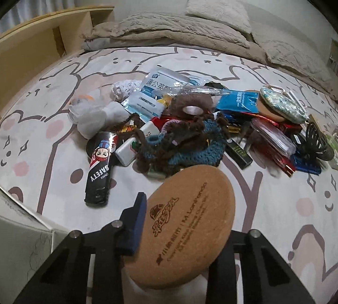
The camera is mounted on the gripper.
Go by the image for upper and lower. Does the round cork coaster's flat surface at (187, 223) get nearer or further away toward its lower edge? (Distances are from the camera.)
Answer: Nearer
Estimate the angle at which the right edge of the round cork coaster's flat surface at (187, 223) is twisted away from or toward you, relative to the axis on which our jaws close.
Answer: Toward by 31°
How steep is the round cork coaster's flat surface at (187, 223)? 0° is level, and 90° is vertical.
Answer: 36°
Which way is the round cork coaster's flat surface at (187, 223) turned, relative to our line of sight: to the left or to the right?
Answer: Left
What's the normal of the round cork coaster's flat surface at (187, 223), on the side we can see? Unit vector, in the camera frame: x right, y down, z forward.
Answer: x=-0.48, y=-0.73, z=-0.49
